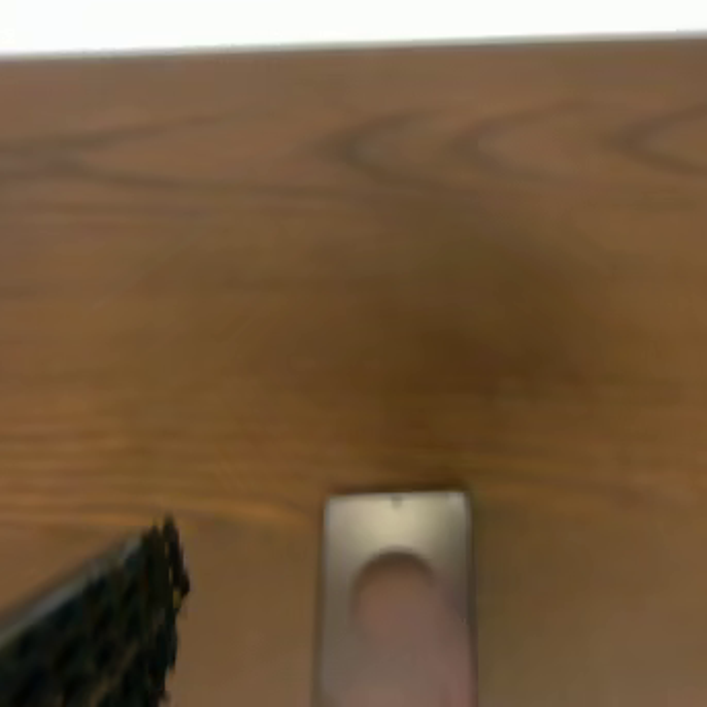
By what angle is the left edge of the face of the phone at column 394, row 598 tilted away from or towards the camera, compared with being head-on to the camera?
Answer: 6 deg away
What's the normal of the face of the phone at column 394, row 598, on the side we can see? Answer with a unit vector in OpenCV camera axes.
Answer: [-0.15, -0.43, -0.89]
